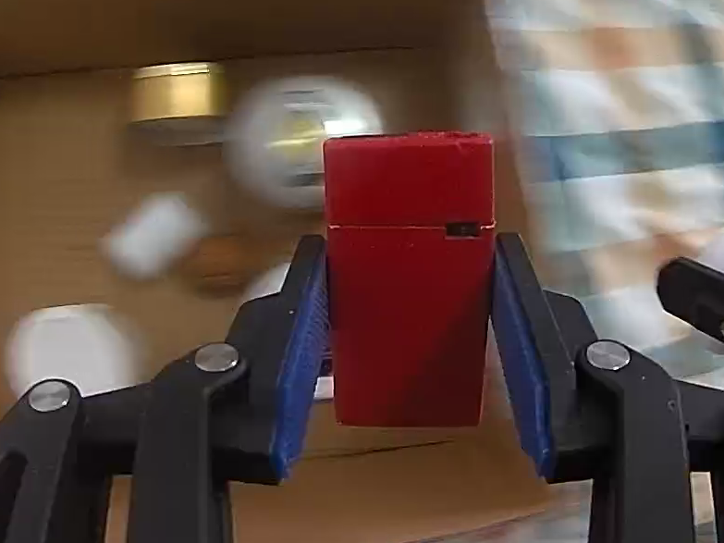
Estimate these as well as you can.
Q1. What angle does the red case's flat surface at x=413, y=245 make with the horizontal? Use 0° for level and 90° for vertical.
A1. 23 degrees

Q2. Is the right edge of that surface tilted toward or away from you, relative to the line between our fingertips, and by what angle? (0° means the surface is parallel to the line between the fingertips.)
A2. 1 degree toward

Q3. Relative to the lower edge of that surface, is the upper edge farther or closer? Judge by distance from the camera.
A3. Closer

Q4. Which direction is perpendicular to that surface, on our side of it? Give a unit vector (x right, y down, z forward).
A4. x=-0.08, y=0.36, z=-0.93

